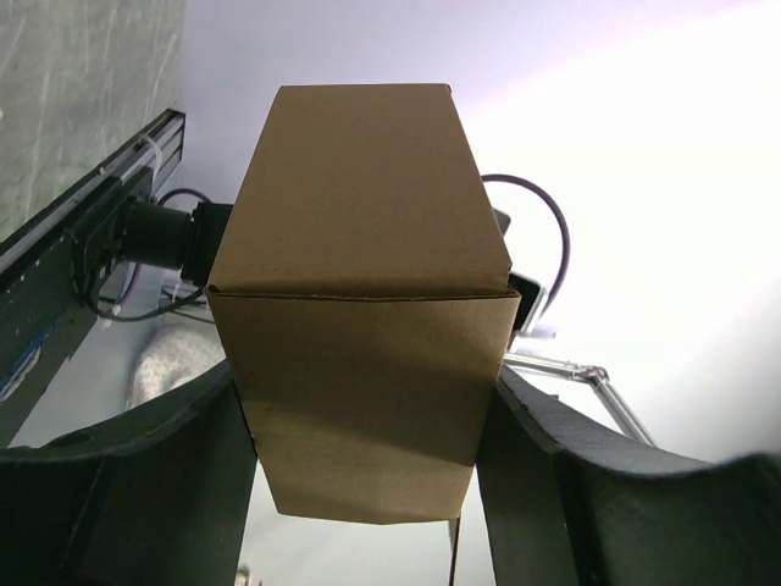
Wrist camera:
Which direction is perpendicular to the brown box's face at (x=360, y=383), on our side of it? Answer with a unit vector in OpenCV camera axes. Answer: (0.02, 0.66, -0.75)
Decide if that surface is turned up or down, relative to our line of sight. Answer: Down.
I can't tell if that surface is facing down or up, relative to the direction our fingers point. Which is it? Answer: Up.
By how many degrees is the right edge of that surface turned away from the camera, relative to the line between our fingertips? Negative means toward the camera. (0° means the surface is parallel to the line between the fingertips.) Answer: 2
